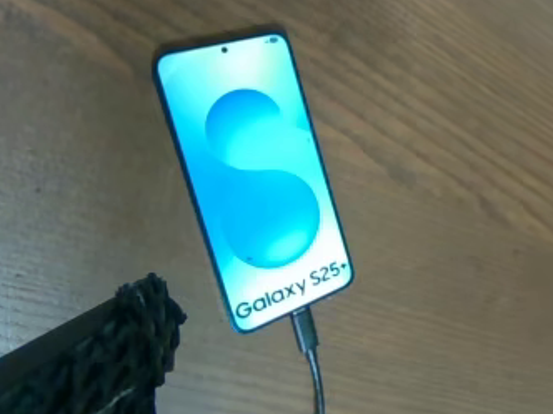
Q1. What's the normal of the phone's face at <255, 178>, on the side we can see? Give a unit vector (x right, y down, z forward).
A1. (0.29, 0.07, -0.95)

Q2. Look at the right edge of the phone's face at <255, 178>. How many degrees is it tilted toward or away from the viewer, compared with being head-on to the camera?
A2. 15° away.

